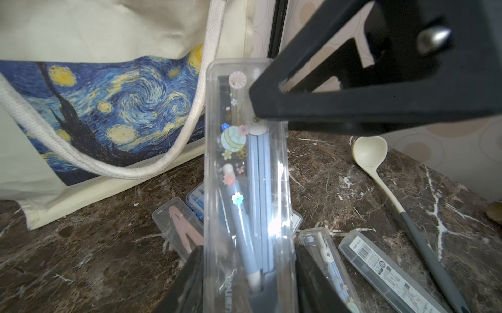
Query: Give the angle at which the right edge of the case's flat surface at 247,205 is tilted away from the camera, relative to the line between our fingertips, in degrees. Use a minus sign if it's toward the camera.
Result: -1
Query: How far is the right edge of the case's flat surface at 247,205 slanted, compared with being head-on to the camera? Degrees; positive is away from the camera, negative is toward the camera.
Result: -2
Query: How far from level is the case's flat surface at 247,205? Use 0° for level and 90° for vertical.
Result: 35 degrees.
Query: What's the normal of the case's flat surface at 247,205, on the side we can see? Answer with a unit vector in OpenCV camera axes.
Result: (-0.01, -0.20, -0.98)
